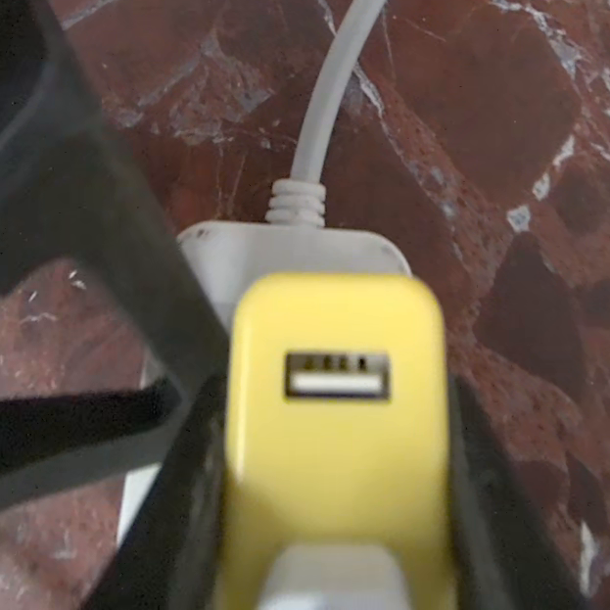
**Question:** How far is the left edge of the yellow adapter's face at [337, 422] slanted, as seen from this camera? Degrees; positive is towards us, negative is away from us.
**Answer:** 0

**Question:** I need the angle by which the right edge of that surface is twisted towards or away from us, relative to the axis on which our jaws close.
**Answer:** 0°

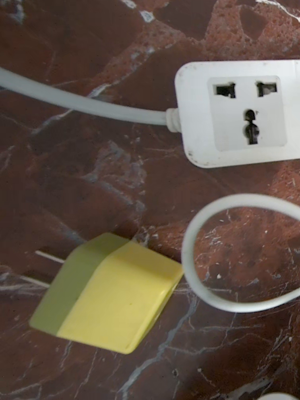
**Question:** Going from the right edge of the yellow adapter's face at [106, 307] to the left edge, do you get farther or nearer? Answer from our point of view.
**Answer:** Farther

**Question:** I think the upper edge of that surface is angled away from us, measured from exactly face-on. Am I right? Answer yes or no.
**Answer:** No

